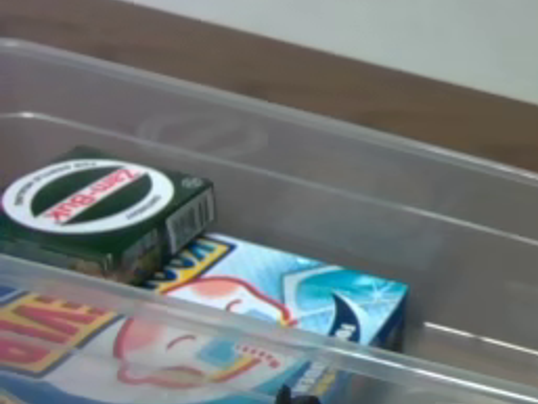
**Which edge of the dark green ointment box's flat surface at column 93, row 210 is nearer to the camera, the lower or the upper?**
the lower edge

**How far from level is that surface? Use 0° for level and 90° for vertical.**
5 degrees

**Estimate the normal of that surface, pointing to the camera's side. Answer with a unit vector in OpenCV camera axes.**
x=-0.02, y=-0.79, z=-0.61

